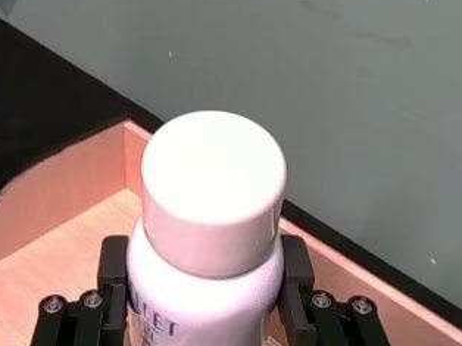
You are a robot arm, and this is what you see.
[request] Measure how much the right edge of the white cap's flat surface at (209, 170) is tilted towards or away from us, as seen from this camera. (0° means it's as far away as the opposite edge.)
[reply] 2 degrees away from us
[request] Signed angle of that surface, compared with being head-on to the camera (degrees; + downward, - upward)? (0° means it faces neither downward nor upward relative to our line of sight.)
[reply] -40
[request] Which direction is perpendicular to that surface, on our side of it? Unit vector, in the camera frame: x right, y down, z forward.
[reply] (0.05, -0.63, -0.77)
